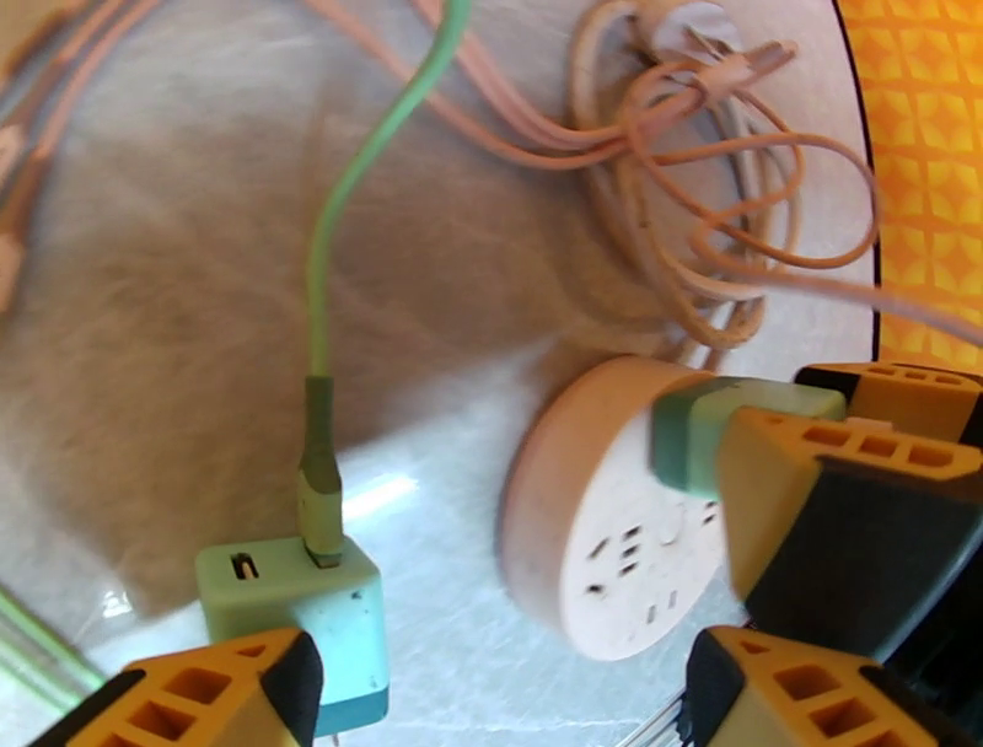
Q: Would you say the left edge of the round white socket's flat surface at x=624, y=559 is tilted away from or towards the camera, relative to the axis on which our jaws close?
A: Towards.
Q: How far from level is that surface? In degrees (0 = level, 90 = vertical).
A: 4°.
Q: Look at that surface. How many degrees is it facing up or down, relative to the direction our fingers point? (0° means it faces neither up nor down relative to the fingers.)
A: Up by 16°.
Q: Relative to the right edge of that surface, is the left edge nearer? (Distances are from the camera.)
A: Yep.
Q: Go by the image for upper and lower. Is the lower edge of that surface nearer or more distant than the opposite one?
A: More distant.
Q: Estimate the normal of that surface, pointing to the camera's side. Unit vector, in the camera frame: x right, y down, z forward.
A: (0.52, 0.14, -0.84)
